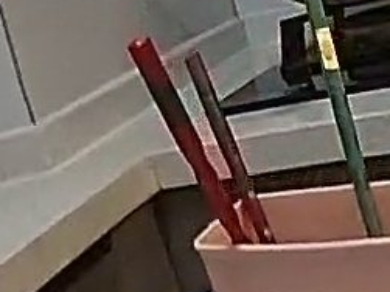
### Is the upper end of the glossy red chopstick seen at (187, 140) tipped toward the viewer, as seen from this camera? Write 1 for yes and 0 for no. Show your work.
Ends: upper (136, 38); lower (241, 242)
Axis, lower to upper (right, down, forward): x=-0.40, y=-0.77, z=-0.49
Result: 1

